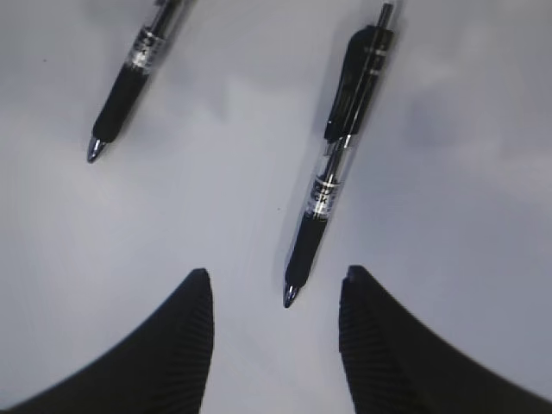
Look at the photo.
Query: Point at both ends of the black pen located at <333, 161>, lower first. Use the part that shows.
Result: <288, 308> and <383, 1>
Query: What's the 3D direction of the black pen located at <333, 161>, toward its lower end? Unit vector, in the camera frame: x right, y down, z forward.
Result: (-0.23, 0.88, 0.41)
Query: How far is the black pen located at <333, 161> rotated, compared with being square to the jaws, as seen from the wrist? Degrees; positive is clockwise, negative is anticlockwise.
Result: 13
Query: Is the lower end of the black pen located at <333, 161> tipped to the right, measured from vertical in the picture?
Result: No
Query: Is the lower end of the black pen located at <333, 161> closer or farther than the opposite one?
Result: Farther
